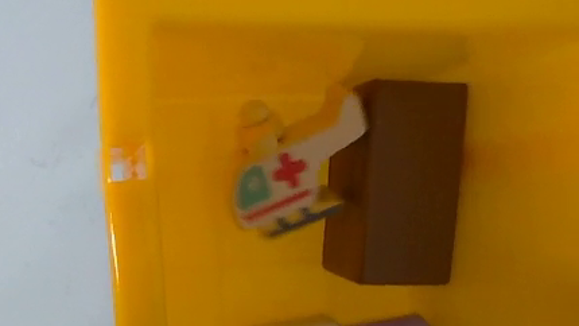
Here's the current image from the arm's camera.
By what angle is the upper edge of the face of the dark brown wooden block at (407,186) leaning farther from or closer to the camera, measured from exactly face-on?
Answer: 3 degrees closer
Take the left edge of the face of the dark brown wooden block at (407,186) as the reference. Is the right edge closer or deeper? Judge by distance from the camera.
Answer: deeper
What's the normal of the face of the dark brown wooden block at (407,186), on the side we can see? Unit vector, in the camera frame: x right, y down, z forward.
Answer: (0.36, -0.01, -0.93)
